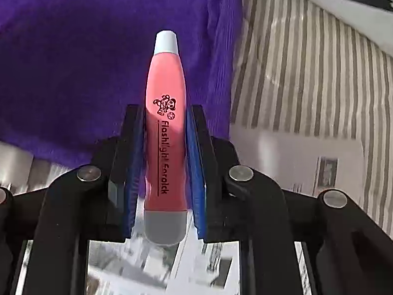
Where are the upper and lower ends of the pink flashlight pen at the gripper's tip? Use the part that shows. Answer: (165, 30) and (166, 245)
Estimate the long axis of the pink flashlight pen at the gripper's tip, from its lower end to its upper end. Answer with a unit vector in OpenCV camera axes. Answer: (-0.03, -0.99, 0.13)
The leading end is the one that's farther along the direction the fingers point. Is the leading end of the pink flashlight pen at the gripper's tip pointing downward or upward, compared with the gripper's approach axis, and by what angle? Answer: up by 47 deg
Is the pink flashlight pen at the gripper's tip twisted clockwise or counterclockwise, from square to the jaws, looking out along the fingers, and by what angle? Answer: 0 deg
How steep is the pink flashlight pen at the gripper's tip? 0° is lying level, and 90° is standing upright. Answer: 5 deg
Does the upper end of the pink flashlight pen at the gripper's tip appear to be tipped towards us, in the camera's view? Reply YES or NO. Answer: NO
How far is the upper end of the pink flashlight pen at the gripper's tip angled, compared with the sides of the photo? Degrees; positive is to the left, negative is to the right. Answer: 0
